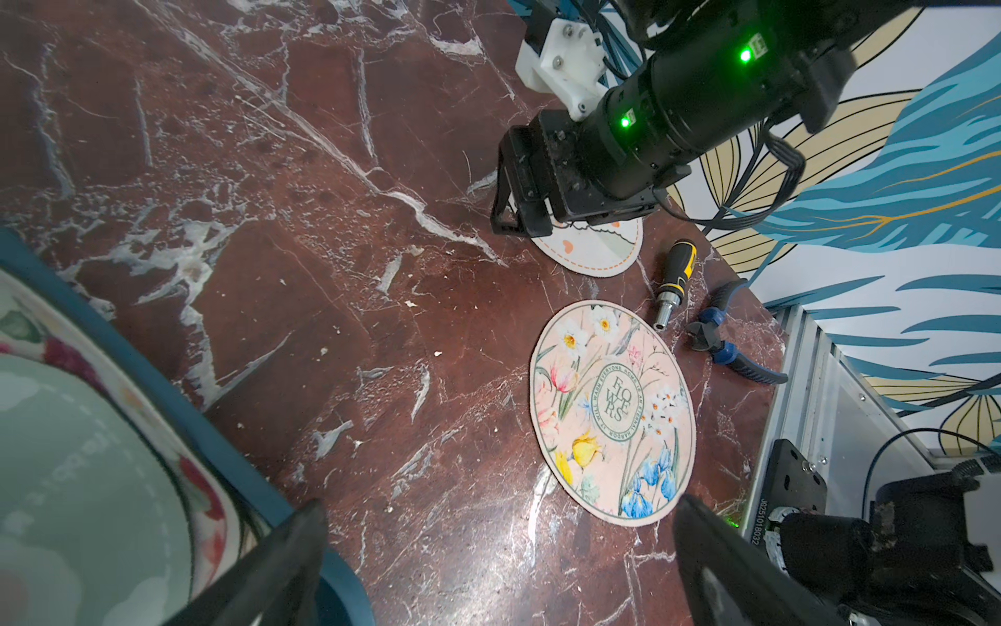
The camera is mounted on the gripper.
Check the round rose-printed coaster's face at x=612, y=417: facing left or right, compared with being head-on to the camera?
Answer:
Right
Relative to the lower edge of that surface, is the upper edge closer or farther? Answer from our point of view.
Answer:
Farther
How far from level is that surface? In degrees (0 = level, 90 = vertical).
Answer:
0°
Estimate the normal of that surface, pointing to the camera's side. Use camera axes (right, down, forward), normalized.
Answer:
(0.41, -0.34, -0.85)
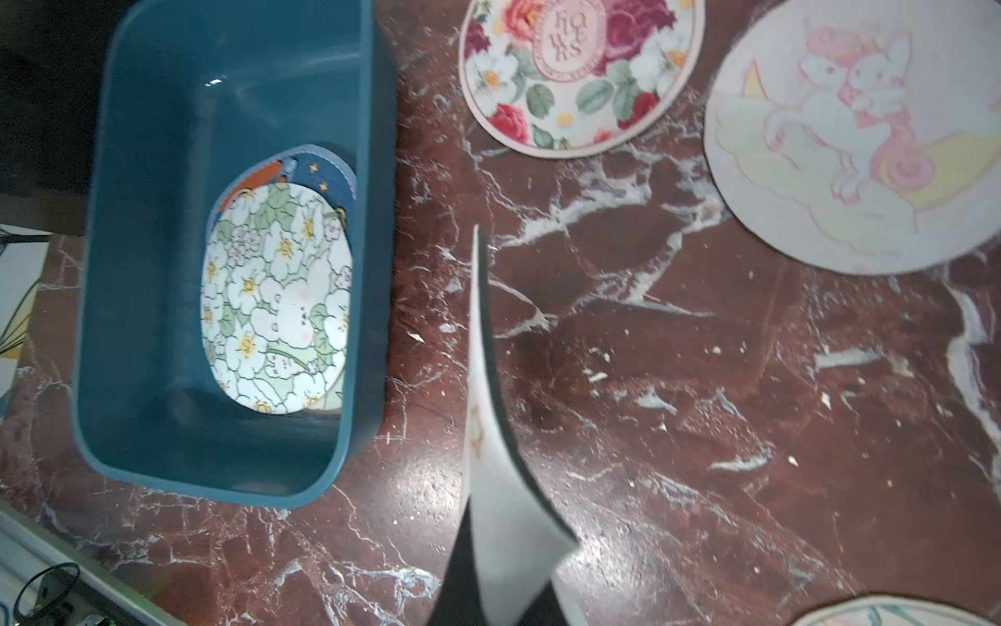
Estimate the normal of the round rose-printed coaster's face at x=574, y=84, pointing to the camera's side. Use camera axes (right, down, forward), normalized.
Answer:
(-0.21, -0.06, -0.98)
